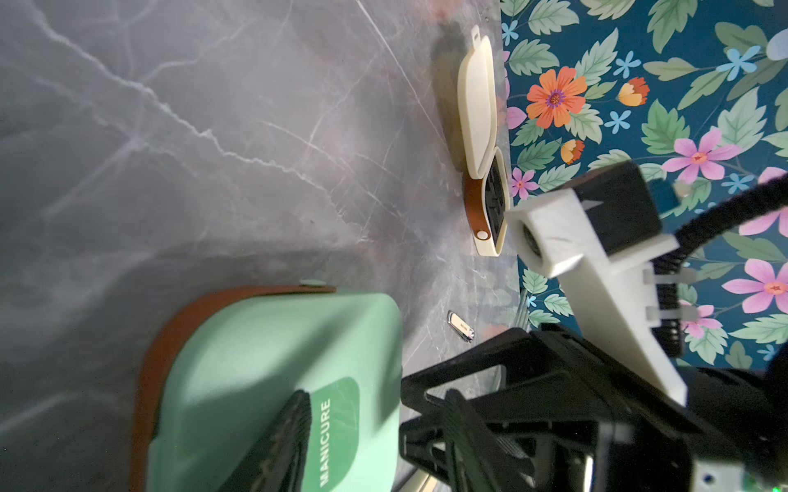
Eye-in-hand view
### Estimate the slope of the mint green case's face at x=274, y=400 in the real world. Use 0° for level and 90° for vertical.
4°.

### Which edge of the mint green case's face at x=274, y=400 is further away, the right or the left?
Right.

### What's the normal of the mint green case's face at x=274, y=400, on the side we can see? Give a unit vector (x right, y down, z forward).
[0.81, -0.05, -0.58]

